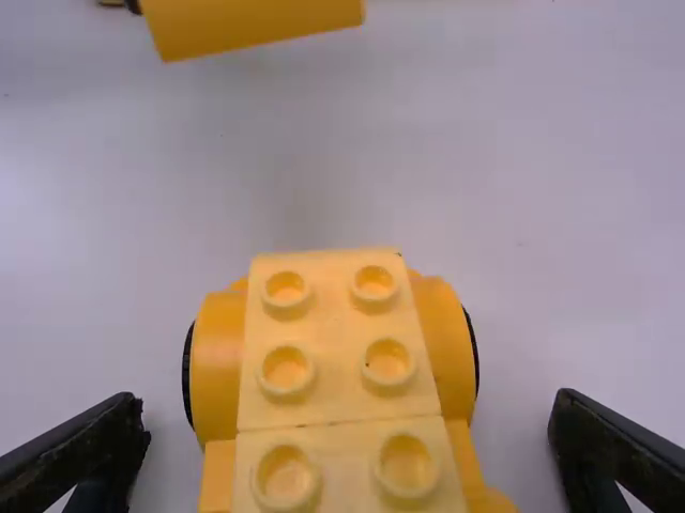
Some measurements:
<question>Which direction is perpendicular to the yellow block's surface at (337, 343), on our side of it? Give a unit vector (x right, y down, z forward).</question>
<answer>x=0.03, y=-0.66, z=-0.75</answer>
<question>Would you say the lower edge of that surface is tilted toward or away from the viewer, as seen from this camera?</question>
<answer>Toward the viewer</answer>
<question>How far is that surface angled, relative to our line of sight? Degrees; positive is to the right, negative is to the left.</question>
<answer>1</answer>
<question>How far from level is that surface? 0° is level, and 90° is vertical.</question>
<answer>1°</answer>
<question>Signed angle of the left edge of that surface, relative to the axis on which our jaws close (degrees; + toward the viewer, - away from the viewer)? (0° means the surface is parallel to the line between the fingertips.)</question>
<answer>3</answer>
